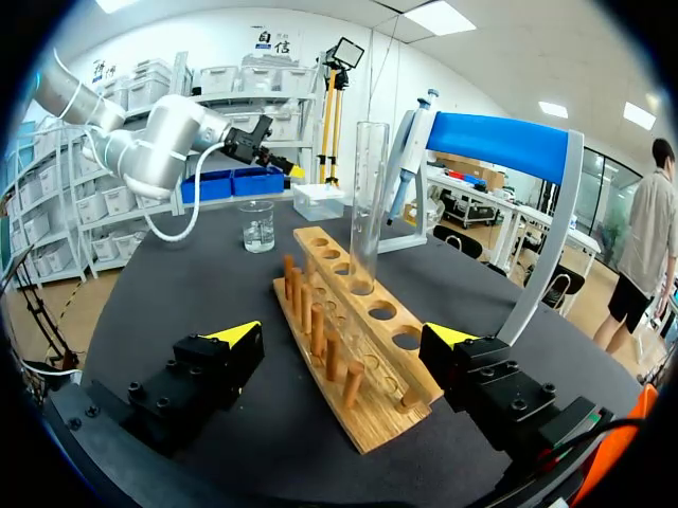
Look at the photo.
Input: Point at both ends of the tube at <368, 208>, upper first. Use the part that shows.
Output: <374, 122> and <359, 294>
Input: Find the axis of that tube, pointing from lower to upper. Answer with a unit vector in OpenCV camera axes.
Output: [0.03, -0.86, -0.51]
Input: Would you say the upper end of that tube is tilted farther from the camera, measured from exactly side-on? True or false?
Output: false
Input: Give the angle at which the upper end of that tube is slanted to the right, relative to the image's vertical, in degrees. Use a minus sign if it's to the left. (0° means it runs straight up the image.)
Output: 5
